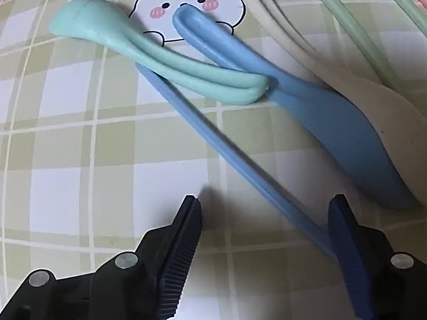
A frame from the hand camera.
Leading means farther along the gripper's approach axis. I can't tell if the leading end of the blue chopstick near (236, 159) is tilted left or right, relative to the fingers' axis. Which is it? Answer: left
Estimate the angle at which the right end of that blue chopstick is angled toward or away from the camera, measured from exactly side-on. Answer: 16° toward the camera
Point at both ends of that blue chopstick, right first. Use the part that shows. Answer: (338, 252) and (139, 61)
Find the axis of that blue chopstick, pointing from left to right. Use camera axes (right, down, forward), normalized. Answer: [0.68, 0.68, -0.27]
